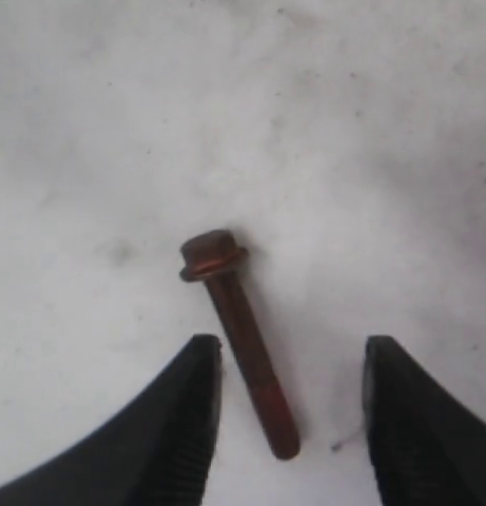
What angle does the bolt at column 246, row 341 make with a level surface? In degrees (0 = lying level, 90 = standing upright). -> 3 degrees.
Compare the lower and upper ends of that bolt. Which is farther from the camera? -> The lower end.
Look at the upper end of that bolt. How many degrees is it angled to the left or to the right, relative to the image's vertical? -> To the left by 22 degrees.
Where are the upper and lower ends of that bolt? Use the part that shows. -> column 202, row 234 and column 293, row 457
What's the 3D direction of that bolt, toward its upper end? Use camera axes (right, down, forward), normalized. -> (-0.36, -0.91, -0.23)
